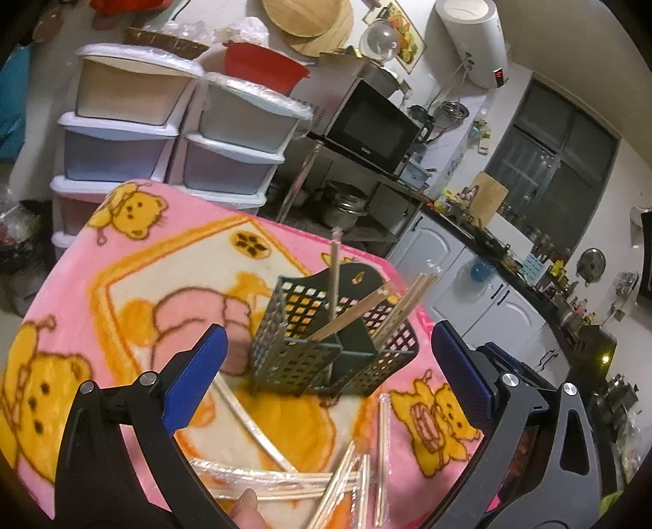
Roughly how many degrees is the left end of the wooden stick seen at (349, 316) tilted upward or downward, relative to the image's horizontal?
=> Downward by 34°.
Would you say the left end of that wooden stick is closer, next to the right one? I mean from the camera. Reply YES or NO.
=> NO
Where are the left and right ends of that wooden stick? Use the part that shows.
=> (309, 342) and (388, 288)
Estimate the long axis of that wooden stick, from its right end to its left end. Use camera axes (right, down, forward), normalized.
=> (-0.59, 0.56, 0.58)
